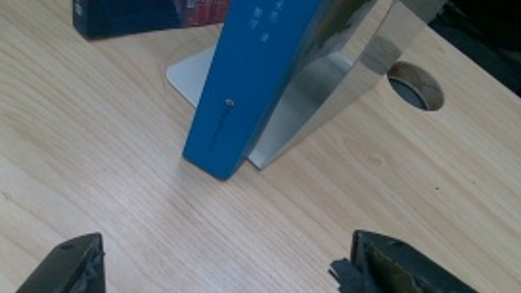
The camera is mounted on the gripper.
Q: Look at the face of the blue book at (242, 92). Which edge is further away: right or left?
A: The left edge.
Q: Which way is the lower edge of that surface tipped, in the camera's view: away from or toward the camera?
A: Away from the camera.
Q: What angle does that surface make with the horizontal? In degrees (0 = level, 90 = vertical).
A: 89 deg.
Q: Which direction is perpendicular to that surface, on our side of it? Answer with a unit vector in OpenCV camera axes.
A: x=-0.31, y=0.62, z=-0.72
